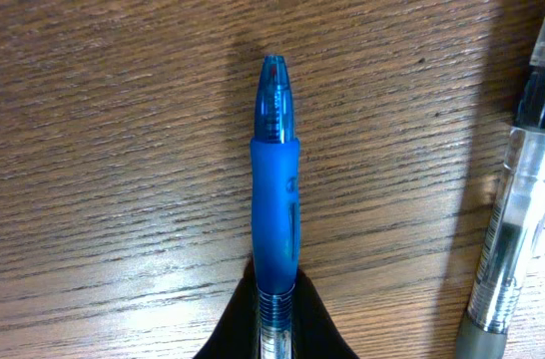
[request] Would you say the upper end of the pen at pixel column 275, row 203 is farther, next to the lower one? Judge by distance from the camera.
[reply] No.
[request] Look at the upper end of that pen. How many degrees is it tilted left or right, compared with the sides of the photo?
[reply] 1 degree left.
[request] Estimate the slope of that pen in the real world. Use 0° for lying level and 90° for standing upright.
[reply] 5 degrees.
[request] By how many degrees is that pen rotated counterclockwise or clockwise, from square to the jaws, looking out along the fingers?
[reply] 1 degree counterclockwise.
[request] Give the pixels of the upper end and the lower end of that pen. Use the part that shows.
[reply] column 274, row 56 and column 277, row 358
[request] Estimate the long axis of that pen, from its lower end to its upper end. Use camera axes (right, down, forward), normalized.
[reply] [-0.01, -0.95, -0.31]
